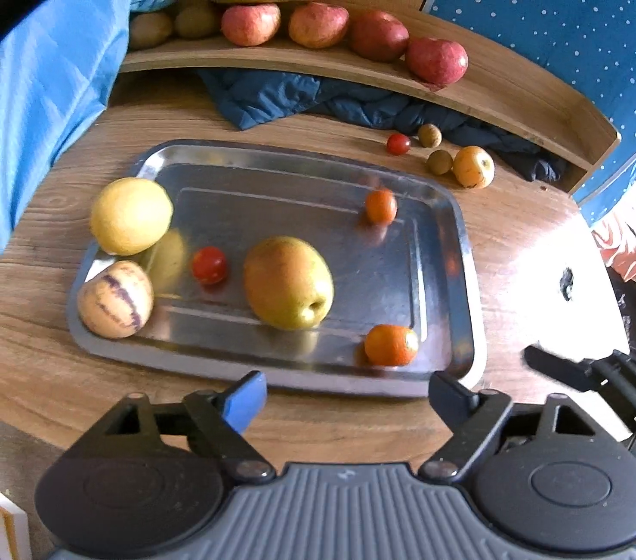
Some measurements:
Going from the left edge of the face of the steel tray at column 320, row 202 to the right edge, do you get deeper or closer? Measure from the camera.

Deeper.

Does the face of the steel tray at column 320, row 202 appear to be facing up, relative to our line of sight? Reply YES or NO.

YES

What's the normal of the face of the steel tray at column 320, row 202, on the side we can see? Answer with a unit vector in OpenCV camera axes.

x=0.14, y=-0.48, z=-0.87

